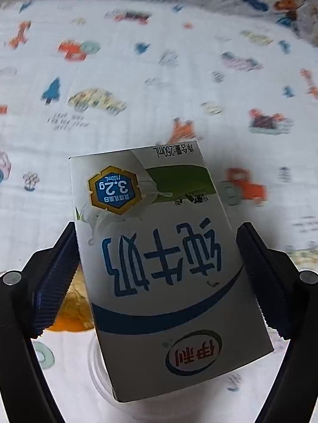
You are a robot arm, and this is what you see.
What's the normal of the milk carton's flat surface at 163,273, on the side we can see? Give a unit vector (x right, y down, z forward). x=0.12, y=-0.40, z=-0.91
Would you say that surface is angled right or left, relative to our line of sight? right
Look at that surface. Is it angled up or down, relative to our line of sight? up
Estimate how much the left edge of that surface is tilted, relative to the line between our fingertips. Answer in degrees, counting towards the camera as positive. 6
